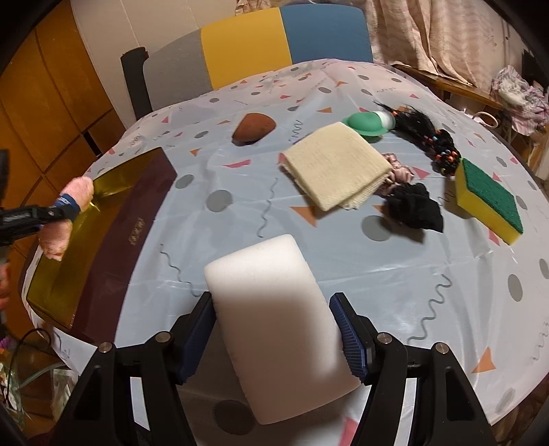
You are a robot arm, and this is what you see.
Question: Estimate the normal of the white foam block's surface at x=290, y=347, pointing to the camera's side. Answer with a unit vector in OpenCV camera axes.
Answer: [-0.02, -0.64, -0.77]

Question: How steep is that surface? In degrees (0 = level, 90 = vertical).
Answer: 8 degrees

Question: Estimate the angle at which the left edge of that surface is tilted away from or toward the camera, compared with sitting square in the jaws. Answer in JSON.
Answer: {"direction": "away", "degrees": 2}

